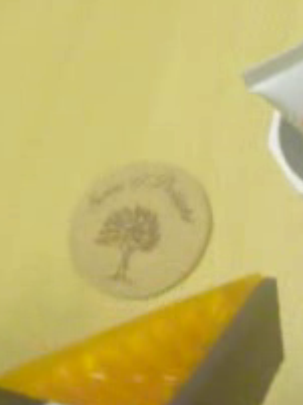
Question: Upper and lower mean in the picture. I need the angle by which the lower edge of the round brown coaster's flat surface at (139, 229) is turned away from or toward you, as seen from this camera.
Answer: Toward by 26°.

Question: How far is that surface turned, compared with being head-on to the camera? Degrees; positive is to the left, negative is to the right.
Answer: 33

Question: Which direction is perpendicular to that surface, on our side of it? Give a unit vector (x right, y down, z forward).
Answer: x=-0.48, y=-0.42, z=-0.77

